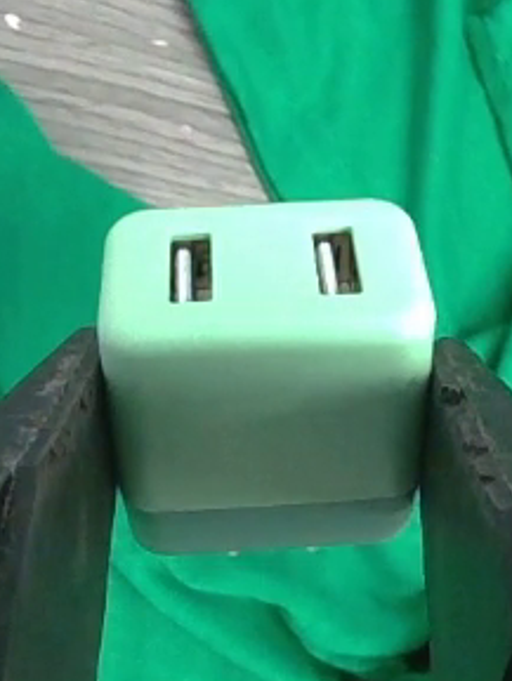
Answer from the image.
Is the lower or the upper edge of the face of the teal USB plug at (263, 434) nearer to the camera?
the upper edge
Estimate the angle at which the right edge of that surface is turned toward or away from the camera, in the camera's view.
away from the camera by 4 degrees
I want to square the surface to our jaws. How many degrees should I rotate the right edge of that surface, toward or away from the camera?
turn it toward the camera by 3 degrees
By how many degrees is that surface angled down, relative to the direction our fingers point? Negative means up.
-12
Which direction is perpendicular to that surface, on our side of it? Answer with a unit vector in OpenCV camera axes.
[0.04, 0.69, -0.72]
